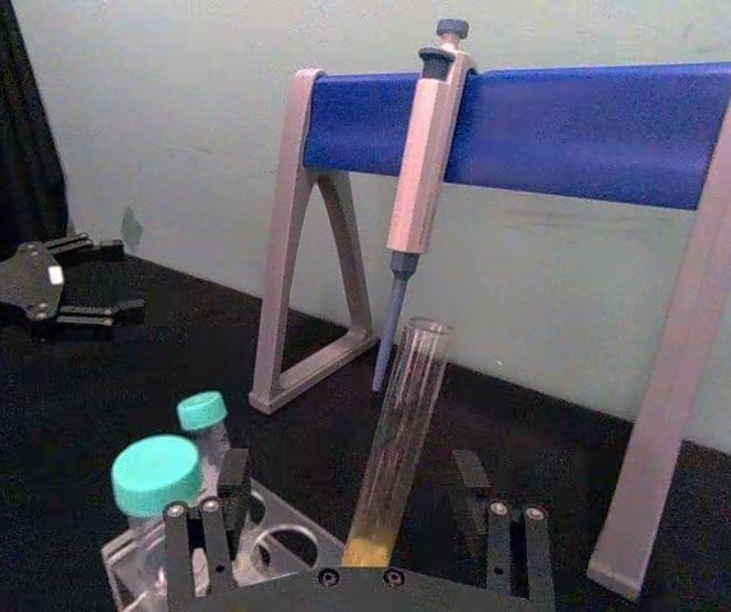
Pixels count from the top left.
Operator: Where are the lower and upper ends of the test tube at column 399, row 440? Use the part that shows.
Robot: column 363, row 572 and column 430, row 320
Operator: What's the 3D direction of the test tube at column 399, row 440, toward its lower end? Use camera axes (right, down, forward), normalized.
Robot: [-0.22, 0.95, 0.20]
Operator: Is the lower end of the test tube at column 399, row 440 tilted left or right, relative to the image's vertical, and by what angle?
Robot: 15° left
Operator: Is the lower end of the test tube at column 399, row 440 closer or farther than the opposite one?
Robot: farther
